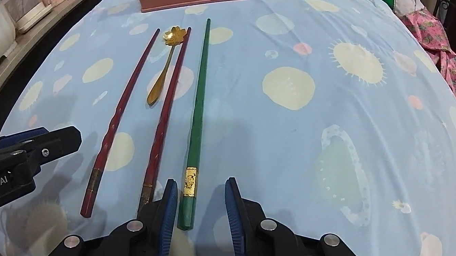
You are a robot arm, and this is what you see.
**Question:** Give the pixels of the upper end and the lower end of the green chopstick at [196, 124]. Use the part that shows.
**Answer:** [209, 18] and [185, 230]

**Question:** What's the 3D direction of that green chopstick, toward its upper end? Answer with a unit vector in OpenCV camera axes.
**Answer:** [0.01, -0.82, 0.57]

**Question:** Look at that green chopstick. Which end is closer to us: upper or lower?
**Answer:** the lower end

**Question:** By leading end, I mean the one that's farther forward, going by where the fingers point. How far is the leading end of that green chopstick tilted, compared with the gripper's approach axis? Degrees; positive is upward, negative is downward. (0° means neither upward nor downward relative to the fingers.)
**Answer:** 42

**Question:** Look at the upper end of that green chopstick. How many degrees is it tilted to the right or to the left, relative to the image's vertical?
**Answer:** 6° to the right

